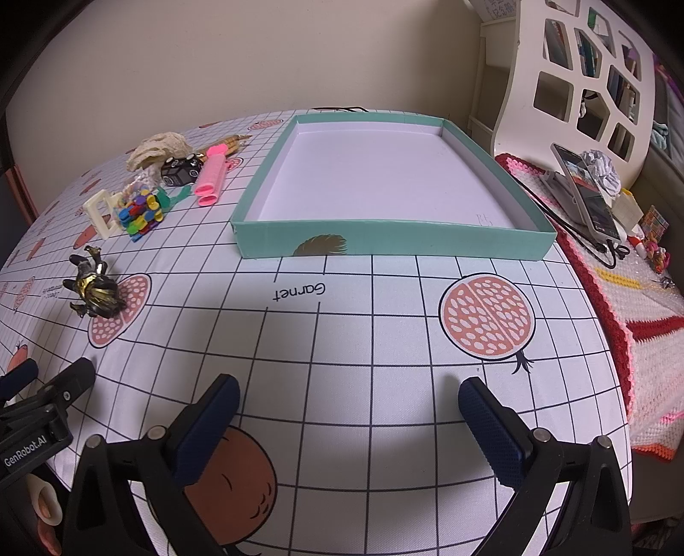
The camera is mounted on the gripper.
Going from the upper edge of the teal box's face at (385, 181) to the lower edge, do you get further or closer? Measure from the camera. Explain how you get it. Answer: Normal (right, down, forward): (-0.02, -0.66, -0.75)
Result: Closer
